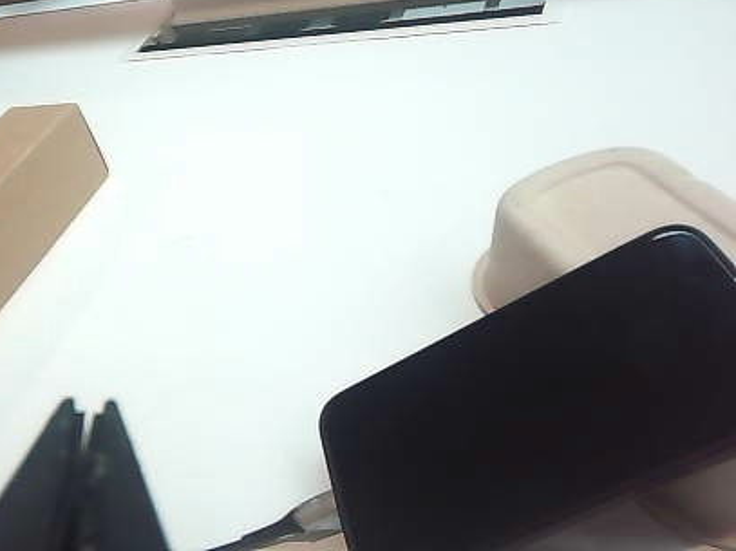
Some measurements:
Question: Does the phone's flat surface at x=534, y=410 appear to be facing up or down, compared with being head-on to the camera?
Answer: up

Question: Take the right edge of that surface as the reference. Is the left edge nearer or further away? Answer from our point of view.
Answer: further away

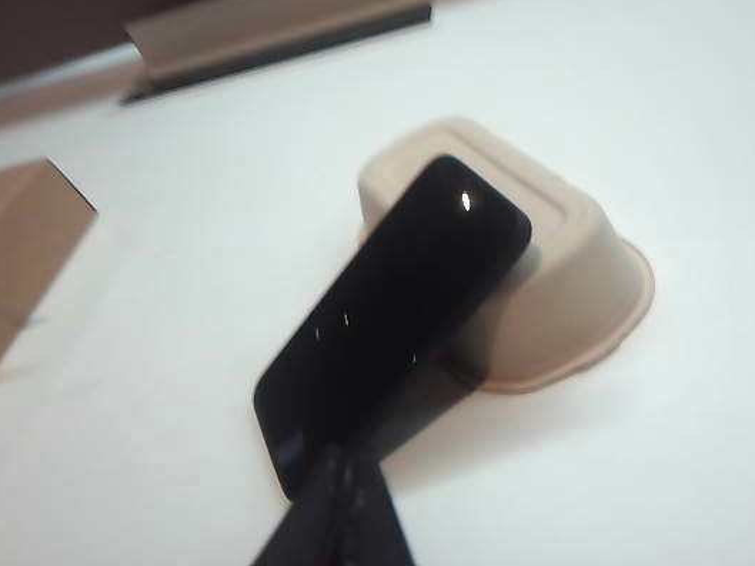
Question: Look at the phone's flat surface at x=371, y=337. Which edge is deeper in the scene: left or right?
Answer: left

